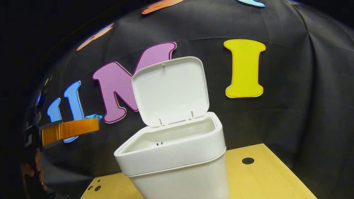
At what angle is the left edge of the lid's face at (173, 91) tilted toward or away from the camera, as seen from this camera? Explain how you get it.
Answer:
Normal (right, down, forward): [-0.10, 0.08, -0.99]
Result: 7° away
